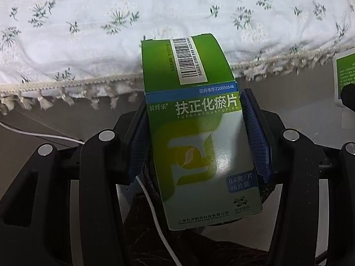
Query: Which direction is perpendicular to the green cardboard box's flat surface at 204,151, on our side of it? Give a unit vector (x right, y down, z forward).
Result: [0.01, -0.07, -1.00]
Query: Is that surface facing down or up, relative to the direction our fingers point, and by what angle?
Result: up by 43 deg
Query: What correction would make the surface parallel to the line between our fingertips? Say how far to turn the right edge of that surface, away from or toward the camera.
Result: turn it toward the camera by 5 deg
